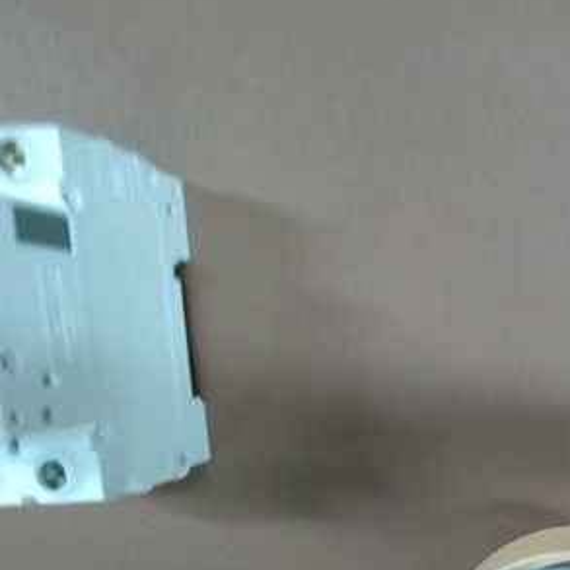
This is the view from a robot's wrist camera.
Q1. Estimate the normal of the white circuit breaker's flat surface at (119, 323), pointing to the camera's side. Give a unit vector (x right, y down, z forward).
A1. [0.92, -0.08, -0.39]

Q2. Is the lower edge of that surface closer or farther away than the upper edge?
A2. closer

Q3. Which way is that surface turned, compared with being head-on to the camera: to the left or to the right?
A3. right

